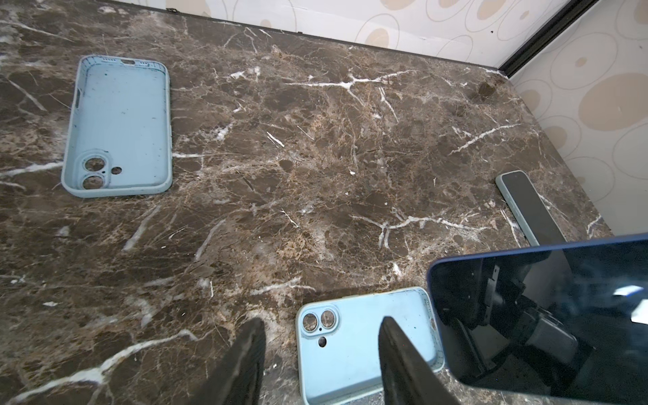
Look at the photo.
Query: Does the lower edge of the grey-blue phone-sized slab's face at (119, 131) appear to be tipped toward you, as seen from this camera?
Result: yes
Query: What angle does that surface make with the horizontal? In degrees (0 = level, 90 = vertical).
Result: 1°
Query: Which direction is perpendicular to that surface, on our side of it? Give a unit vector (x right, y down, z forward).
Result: (0.34, -0.40, -0.85)
